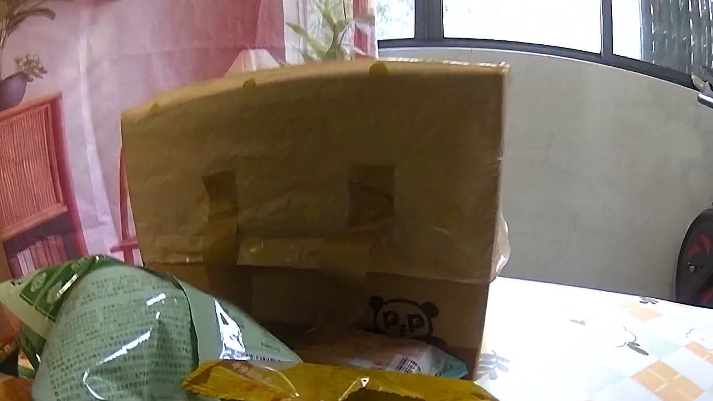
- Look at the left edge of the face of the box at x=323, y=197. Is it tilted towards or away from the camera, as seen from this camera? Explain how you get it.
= Normal (right, down, forward): (-0.34, 0.18, -0.92)
Result: away
